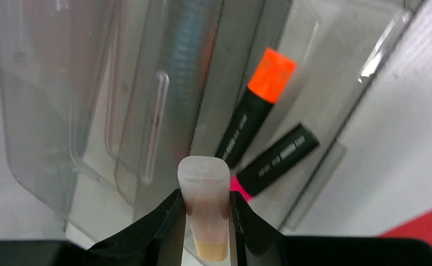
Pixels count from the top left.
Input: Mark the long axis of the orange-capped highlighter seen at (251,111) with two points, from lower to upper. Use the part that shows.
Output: (224,164) and (281,53)
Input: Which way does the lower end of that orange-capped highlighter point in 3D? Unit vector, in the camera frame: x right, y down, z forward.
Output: x=-0.37, y=0.81, z=0.44
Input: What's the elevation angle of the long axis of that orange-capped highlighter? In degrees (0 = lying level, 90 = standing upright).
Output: 3°
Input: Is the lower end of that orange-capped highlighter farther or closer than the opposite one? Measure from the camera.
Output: farther
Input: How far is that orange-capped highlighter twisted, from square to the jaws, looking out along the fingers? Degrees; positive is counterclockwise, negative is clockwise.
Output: -23
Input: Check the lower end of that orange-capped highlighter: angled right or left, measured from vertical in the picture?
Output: left
